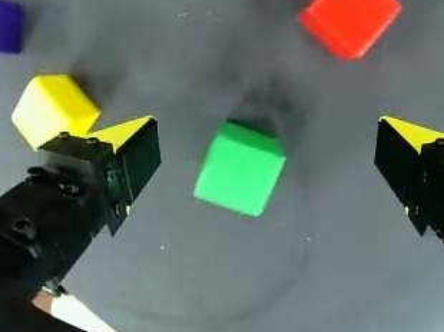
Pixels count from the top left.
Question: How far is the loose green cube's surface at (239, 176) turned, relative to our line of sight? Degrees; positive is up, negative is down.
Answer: -23

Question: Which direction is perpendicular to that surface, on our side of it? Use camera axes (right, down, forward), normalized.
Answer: [-0.10, 0.36, -0.93]

